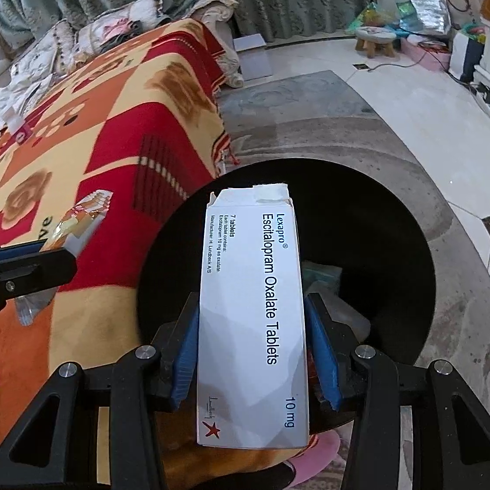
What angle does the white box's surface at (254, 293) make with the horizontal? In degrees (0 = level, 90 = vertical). 8 degrees
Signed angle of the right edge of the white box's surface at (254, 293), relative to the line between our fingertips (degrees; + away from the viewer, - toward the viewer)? -5
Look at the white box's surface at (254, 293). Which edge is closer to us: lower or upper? lower
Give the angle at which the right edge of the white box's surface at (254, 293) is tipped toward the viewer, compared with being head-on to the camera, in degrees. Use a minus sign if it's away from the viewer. 4
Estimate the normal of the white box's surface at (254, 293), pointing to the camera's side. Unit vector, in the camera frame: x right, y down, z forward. x=-0.10, y=-0.47, z=-0.88
